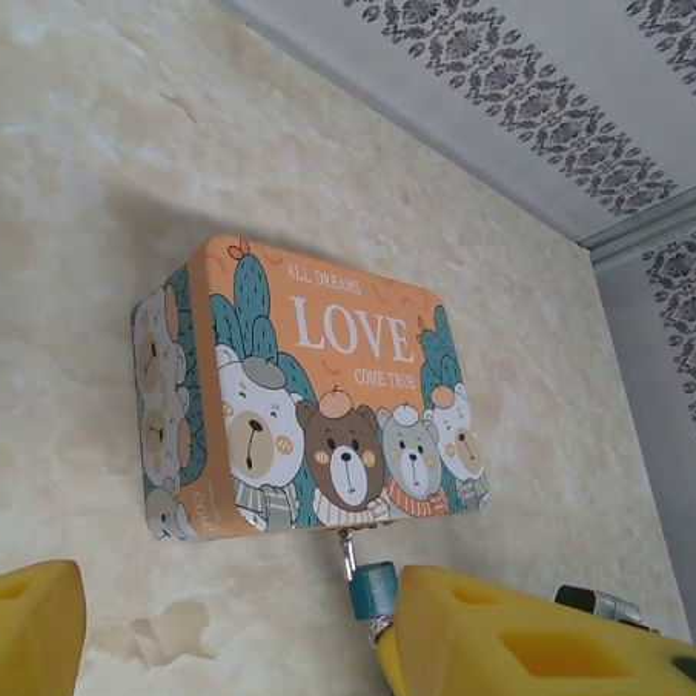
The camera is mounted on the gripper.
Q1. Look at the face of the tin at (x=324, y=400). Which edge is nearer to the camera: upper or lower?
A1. Lower

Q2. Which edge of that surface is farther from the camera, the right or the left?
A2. Right

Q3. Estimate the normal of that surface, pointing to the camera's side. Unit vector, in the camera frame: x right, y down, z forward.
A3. x=0.71, y=-0.34, z=-0.61

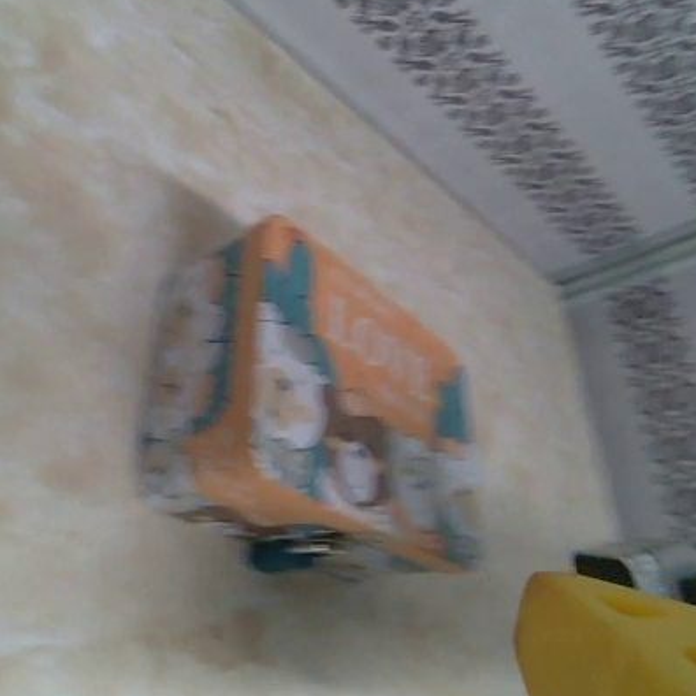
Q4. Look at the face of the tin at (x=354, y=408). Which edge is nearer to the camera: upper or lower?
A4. Lower

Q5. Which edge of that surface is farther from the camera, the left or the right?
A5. Right

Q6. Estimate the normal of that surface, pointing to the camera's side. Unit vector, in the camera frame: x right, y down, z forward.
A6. x=0.81, y=-0.31, z=-0.50

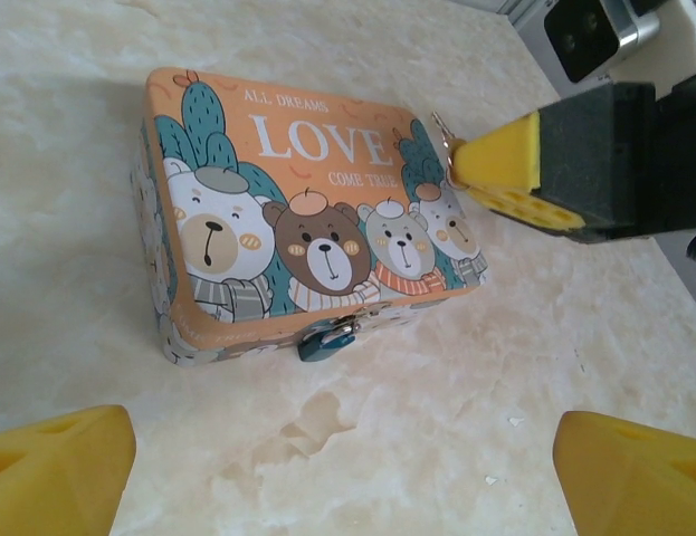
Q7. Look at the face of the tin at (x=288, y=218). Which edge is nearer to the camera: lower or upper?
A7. Lower

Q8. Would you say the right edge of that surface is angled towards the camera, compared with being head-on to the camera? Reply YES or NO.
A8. NO

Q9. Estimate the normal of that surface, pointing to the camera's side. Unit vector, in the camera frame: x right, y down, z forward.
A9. x=0.50, y=-0.43, z=-0.75

